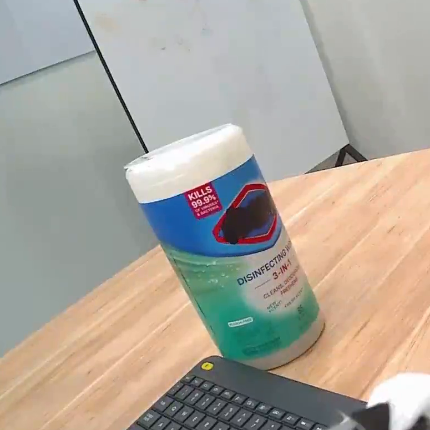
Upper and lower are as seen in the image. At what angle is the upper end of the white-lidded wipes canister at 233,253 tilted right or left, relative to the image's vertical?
left by 26 degrees
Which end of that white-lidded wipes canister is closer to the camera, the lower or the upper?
upper
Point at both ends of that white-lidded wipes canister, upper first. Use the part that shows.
177,139 and 288,361
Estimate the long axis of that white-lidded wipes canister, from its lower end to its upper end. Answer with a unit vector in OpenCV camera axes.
(-0.42, -0.88, -0.23)
